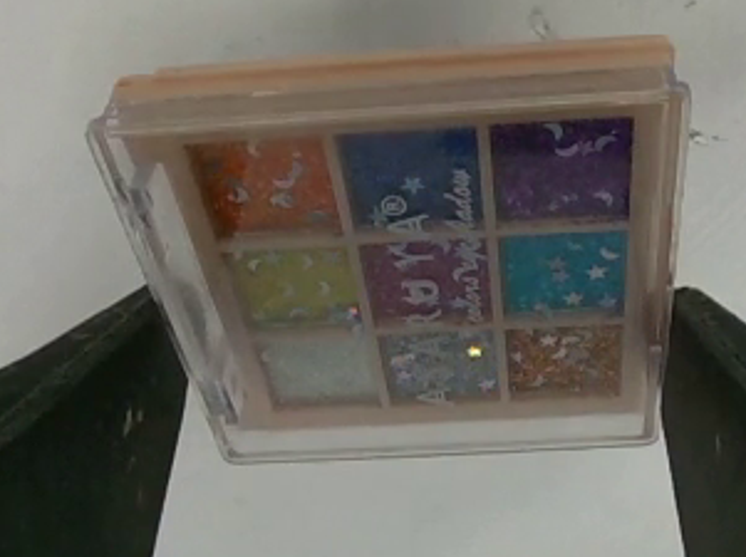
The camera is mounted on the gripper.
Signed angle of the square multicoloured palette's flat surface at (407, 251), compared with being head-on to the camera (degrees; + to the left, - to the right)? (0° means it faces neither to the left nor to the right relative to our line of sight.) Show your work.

Normal (right, down, forward): [-0.07, 0.71, -0.70]
Result: 4

